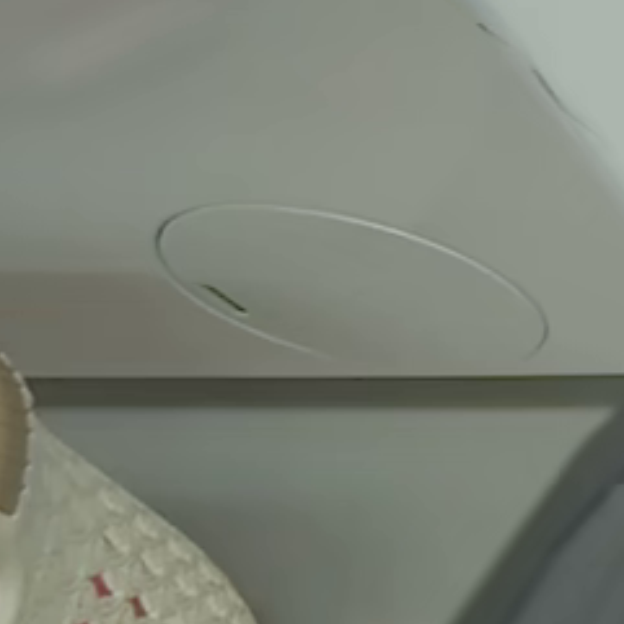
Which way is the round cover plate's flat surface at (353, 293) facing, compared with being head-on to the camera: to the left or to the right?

left

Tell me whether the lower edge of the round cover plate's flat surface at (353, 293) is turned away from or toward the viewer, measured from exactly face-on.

away

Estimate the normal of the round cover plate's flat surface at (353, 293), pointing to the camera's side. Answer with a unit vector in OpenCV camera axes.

(-0.29, 0.88, -0.39)

